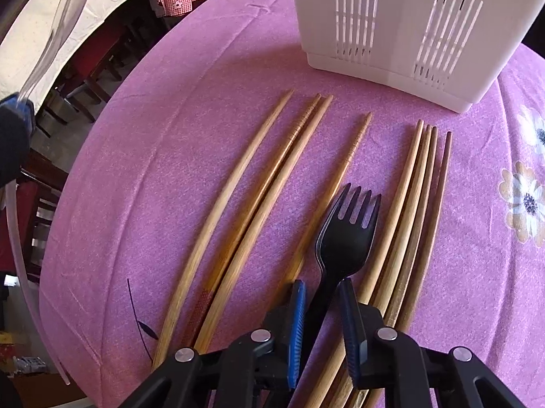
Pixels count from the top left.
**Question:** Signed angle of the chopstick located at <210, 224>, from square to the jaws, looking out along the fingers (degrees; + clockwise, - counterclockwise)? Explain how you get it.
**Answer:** Ends: upper <291, 88>; lower <155, 371>
Axis, lower to upper (right, down, forward): (0.44, -0.88, 0.20)
Fingers: (0.18, -0.16, 0.97)
Result: 26

